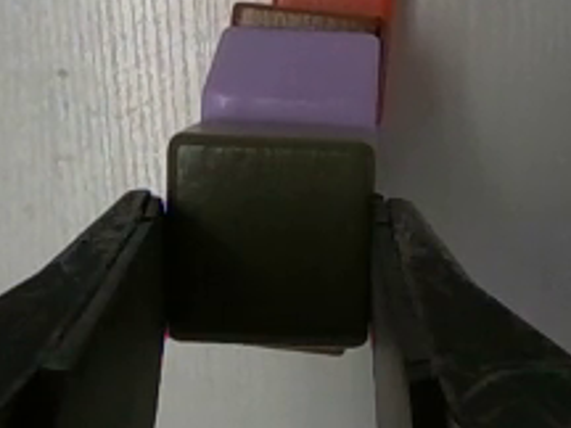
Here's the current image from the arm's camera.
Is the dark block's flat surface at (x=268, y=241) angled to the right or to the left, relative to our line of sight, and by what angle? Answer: 3° left
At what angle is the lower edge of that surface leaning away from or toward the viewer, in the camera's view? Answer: 10° away
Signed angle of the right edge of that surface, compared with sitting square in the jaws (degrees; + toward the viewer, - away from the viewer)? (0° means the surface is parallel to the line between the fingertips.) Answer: 0
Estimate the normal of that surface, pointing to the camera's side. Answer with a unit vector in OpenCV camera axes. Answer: (-0.04, 0.15, -0.99)
